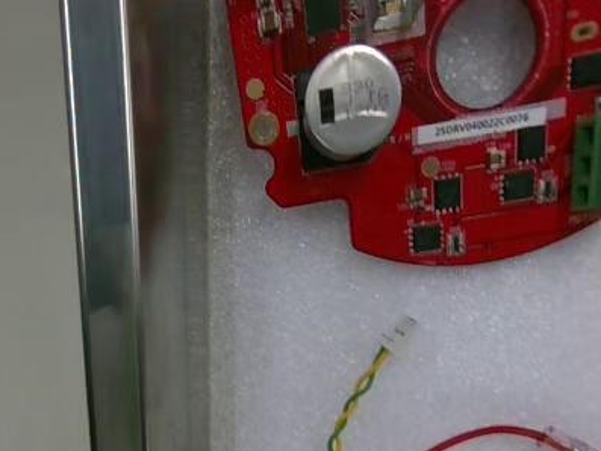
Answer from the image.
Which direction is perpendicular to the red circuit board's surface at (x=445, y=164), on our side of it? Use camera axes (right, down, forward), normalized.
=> (0.03, 0.03, -1.00)
